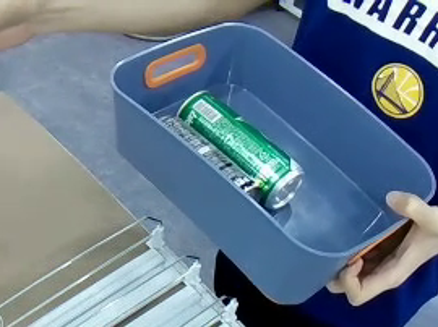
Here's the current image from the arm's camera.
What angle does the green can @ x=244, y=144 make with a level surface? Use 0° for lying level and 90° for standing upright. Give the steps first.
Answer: Ends: right x=297, y=193; left x=188, y=98
Axis, left to right (right, down, forward): x=0.68, y=0.62, z=-0.39
Up: x=0.18, y=-0.70, z=-0.69
Result: 3 deg.
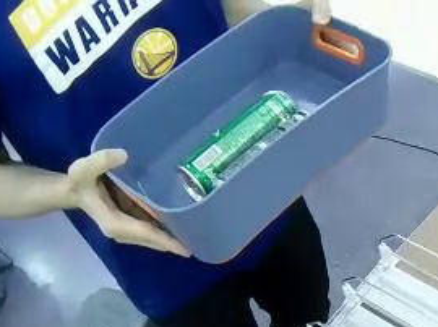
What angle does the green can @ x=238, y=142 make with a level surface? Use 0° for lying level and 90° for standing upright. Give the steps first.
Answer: Ends: right x=292, y=98; left x=186, y=189
Axis, left to right (right, down, forward): x=0.74, y=-0.65, z=0.19
Up: x=-0.36, y=-0.70, z=-0.62
Result: 4 deg.
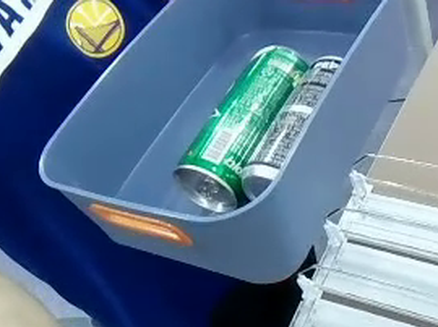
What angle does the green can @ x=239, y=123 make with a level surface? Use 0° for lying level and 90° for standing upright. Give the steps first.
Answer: Ends: upper x=288, y=47; lower x=193, y=201
Axis, lower to upper (right, down, forward): x=0.45, y=-0.80, z=0.38
Up: x=-0.39, y=-0.62, z=-0.68
Result: 3 deg.
